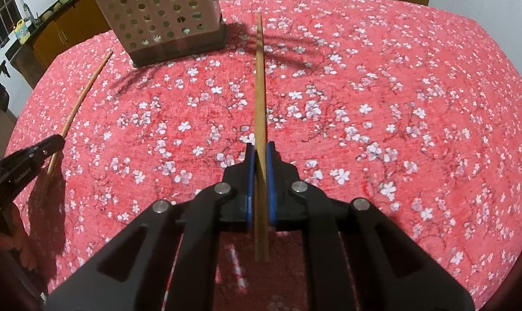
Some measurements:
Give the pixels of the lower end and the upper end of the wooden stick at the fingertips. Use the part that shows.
(262, 262) and (259, 13)
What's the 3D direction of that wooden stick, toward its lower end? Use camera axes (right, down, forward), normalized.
(0.01, 0.91, -0.42)
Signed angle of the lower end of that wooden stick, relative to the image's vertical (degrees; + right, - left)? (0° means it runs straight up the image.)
1
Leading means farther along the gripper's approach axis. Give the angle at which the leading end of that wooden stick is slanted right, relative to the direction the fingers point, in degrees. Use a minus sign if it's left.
-1
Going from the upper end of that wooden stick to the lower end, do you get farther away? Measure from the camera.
No.
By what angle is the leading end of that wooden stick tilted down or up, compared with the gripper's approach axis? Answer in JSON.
{"direction": "up", "degrees": 35}
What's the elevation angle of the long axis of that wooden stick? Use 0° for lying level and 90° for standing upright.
1°.
